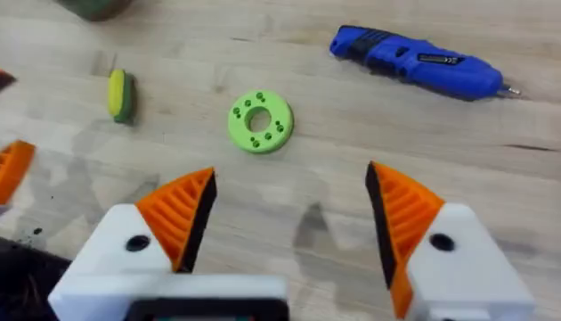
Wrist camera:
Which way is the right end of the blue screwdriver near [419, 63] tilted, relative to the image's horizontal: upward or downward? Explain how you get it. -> Ends: right [519, 95]; left [333, 36]
Result: downward
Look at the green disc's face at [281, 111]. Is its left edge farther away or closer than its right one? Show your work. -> Normal (right, down, forward): (-0.23, -0.19, -0.95)
Result: farther away
